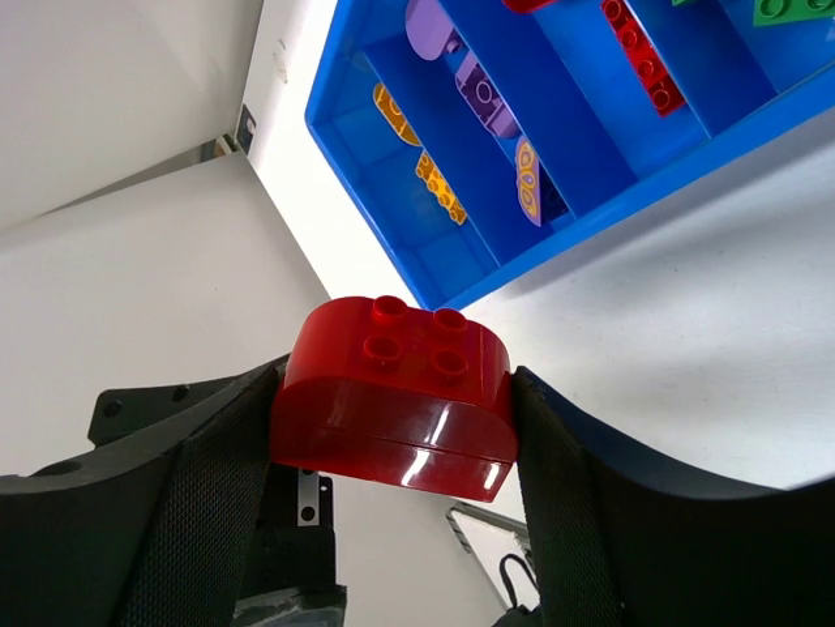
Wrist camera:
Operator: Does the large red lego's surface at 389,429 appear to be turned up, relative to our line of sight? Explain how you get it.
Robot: Normal (right, down, forward): (-0.05, 0.55, -0.83)
Result: no
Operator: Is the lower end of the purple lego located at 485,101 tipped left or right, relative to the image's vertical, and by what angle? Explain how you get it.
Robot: Ends: lower 511,139; upper 458,60
Result: 34 degrees right
